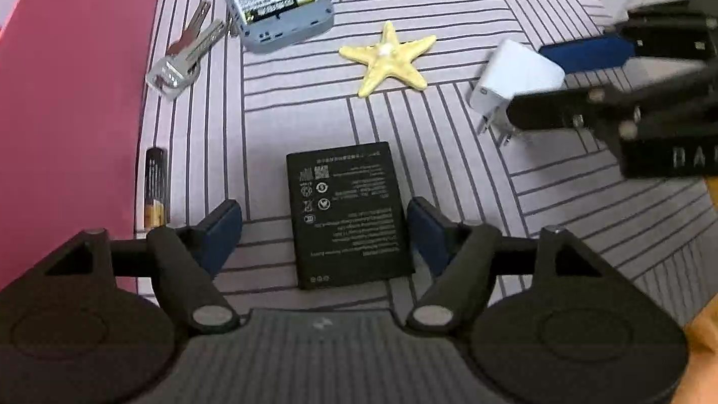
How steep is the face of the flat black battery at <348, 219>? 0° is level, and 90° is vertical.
2 degrees
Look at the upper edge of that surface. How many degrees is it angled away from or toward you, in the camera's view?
Away by 15 degrees
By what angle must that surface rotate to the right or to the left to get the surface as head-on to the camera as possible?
Turn it left by 1 degree
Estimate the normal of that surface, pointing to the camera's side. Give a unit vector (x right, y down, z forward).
(0.04, -0.30, -0.95)
